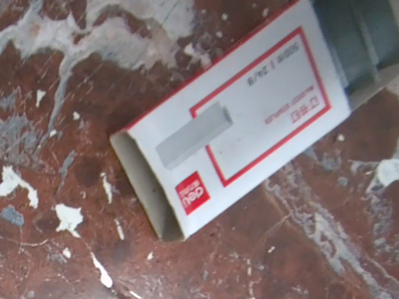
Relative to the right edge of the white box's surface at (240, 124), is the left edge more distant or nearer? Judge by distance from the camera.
nearer
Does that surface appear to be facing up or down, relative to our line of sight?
up
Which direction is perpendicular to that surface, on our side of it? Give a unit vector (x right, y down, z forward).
[0.63, -0.16, -0.76]
